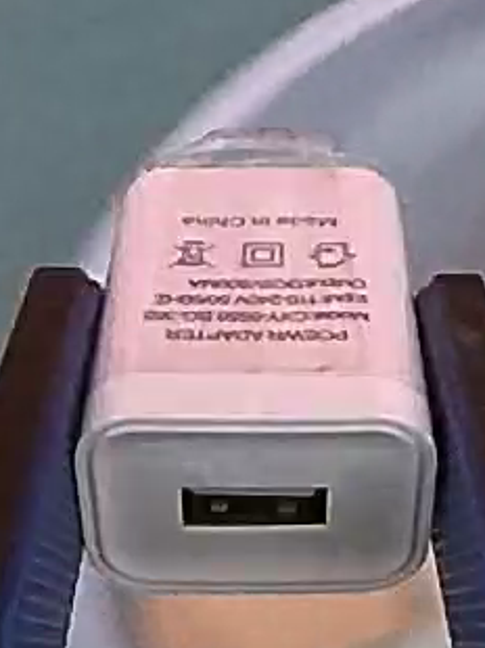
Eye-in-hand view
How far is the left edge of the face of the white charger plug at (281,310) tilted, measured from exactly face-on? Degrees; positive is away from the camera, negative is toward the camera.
2
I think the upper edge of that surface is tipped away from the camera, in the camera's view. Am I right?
yes
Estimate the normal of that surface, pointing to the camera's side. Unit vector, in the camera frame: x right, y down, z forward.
[-0.04, -0.75, -0.66]
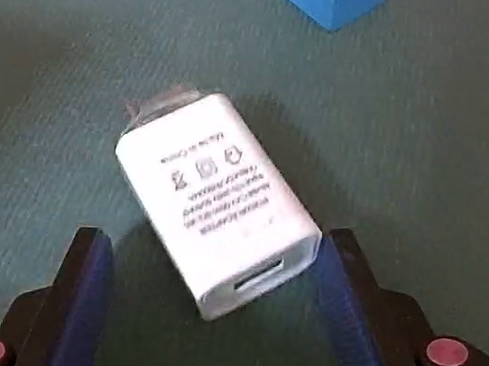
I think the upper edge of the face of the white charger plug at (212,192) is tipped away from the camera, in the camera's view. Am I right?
yes
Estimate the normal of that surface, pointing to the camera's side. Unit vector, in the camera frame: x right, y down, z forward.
[-0.05, -0.50, -0.87]
